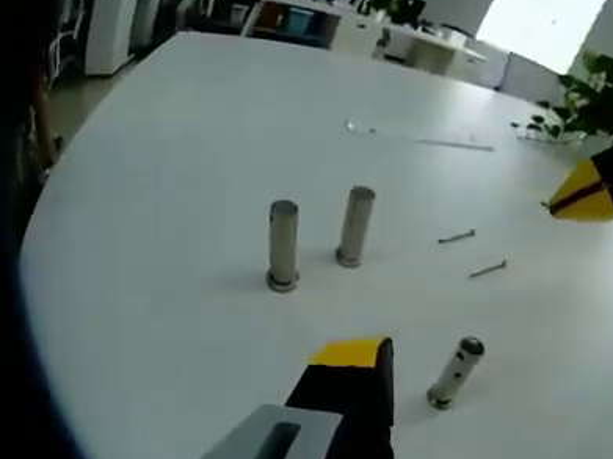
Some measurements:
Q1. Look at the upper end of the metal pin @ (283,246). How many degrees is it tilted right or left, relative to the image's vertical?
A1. 1° right

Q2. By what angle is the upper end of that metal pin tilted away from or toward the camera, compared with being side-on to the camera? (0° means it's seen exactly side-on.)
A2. 41° toward

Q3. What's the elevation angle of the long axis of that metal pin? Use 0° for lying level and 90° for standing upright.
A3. 88°

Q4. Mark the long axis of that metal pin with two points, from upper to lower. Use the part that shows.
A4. (285,200) and (283,292)

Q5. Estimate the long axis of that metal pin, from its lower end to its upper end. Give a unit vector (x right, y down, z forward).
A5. (0.09, -0.79, -0.61)

